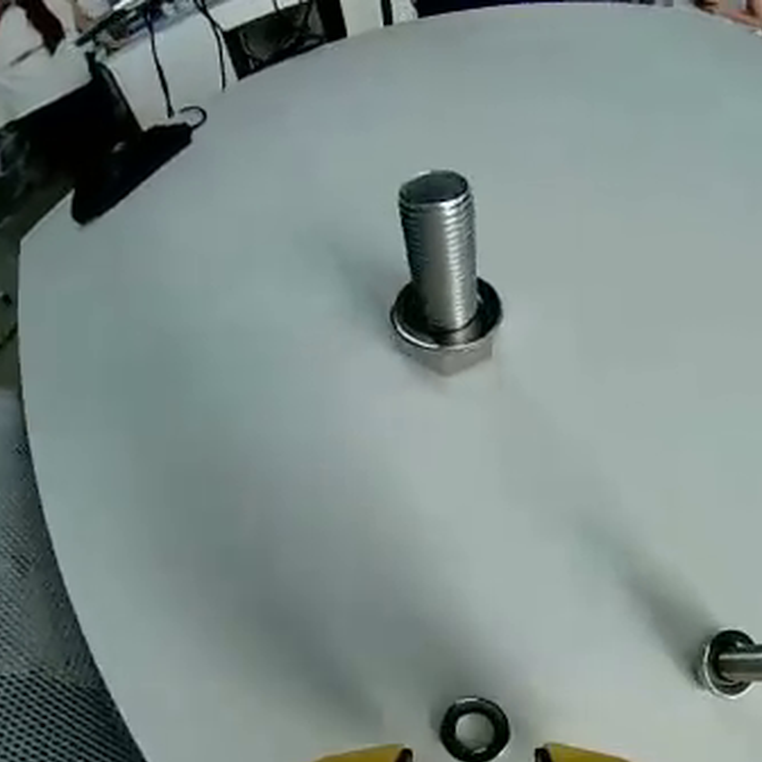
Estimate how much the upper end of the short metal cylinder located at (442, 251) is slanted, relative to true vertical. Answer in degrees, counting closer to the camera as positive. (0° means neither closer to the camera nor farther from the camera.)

-4

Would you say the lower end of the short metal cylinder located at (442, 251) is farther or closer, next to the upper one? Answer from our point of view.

farther

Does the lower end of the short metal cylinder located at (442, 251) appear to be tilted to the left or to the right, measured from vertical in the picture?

right

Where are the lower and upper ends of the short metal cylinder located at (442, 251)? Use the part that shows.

(453, 332) and (430, 171)

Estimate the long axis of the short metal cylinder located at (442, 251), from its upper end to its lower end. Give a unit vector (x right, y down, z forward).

(0.22, 0.59, 0.77)

